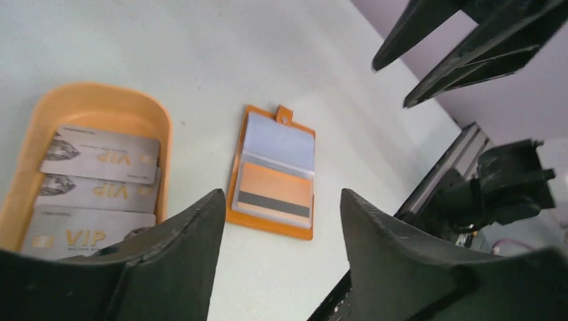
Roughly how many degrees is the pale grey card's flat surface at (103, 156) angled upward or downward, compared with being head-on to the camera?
upward by 33 deg
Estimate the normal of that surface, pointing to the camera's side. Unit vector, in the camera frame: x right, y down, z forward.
x=0.42, y=-0.54, z=-0.73
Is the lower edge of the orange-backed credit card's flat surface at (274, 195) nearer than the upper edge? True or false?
true
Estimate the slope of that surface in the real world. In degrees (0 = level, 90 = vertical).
2 deg
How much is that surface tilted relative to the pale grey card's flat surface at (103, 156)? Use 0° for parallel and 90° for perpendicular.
7 deg
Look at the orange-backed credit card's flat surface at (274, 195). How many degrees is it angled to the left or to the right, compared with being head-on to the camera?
to the right by 25 deg
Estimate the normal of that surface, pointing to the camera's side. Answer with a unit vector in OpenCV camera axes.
x=0.42, y=-0.43, z=-0.80
